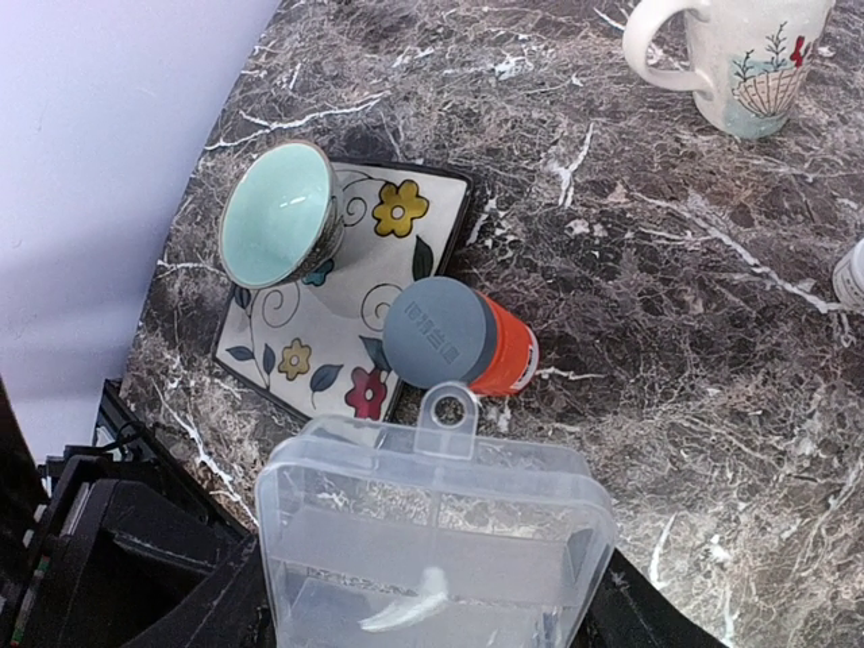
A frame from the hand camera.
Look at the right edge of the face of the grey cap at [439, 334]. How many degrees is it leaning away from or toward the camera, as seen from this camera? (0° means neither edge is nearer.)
toward by 25°
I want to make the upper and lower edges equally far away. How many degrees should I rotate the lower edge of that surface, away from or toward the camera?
turn it away from the camera by 10°
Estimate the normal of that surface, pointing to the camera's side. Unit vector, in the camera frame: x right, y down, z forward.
x=-0.43, y=-0.17, z=-0.89
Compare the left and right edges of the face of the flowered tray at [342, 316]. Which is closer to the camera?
right
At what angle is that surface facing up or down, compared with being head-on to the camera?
up by 15°
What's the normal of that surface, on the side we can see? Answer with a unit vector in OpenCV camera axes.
x=-0.45, y=-0.20, z=-0.87
